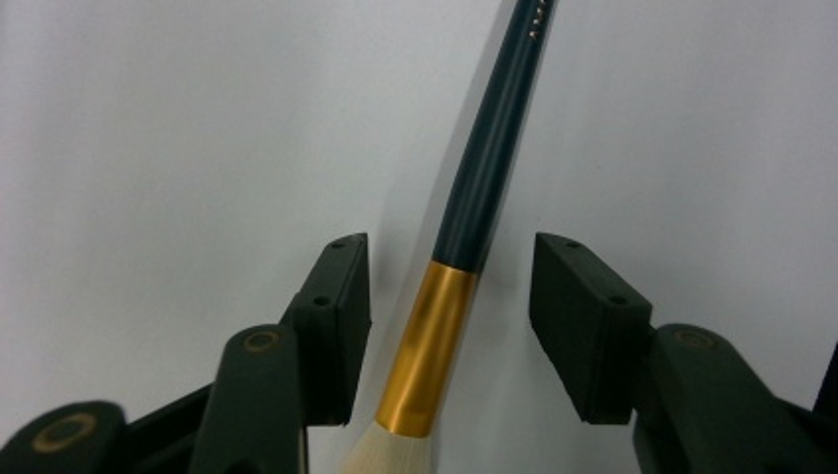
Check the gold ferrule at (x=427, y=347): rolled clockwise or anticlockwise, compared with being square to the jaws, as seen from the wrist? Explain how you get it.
Ends: upper (x=453, y=267); lower (x=398, y=434)
Axis, lower to upper (right, down, forward): x=0.31, y=-0.95, z=-0.04
Fingers: x=0.00, y=-0.30, z=0.95
Result: Clockwise

